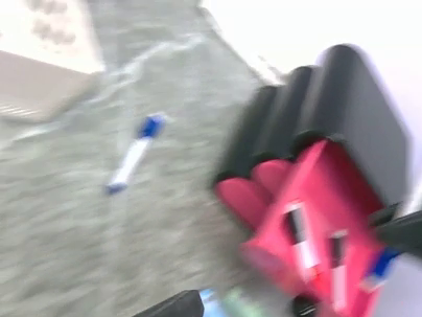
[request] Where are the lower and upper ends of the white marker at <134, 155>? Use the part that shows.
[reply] <110, 195> and <158, 115>
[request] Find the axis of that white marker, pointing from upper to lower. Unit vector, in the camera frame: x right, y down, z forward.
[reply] x=-0.33, y=0.70, z=-0.64
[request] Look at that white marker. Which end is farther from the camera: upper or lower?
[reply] upper
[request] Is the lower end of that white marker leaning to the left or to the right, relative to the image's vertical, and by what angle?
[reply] 31° left
